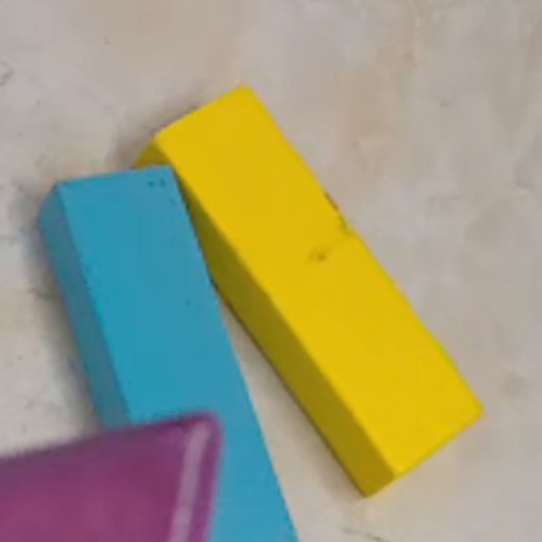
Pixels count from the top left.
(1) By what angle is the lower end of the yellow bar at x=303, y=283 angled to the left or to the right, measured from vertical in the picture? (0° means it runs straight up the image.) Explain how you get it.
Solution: Ends: lower x=420, y=463; upper x=191, y=109
Result: 33° to the right
